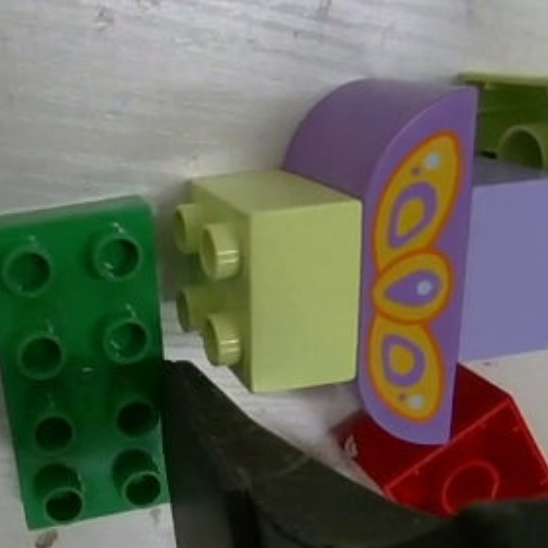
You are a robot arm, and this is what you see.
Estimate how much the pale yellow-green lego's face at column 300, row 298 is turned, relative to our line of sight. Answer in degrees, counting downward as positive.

20

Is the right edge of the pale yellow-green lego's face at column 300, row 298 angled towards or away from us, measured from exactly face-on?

away

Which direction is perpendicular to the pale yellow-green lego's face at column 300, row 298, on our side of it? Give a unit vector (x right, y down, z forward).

(0.34, 0.29, -0.89)

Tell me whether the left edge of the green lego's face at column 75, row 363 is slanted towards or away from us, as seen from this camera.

towards

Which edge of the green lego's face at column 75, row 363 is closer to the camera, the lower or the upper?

upper

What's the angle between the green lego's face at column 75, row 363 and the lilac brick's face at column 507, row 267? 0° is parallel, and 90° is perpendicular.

2°

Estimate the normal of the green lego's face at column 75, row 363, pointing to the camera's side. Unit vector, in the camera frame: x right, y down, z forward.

(0.37, 0.28, -0.89)

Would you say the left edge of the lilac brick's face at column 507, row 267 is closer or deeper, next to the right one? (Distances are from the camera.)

closer

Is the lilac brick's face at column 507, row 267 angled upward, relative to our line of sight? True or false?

false

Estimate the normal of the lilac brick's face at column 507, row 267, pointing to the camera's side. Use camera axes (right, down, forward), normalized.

(0.40, 0.28, -0.87)

